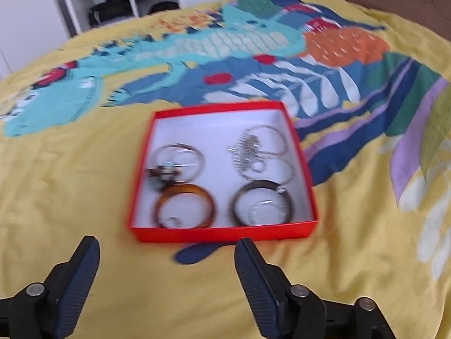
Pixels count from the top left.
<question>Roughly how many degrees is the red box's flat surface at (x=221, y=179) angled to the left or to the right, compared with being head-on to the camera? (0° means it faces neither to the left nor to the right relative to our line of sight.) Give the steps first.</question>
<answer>Normal (right, down, forward): (-0.03, -0.65, -0.76)
Result: 3 degrees left</answer>
